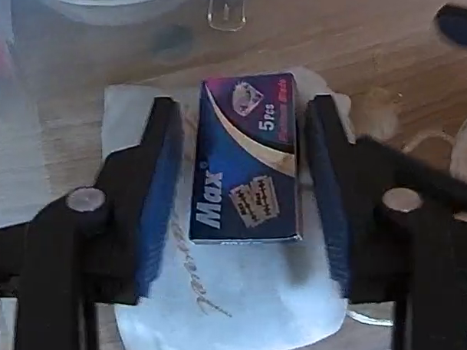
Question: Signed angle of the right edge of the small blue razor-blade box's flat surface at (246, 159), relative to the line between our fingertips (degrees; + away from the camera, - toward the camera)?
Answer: -11

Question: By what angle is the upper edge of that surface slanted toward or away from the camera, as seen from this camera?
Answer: 19 deg away from the camera

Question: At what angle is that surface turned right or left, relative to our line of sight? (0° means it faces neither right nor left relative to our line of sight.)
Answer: 10 deg left

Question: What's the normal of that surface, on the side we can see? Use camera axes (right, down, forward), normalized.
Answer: x=-0.19, y=-0.29, z=-0.94

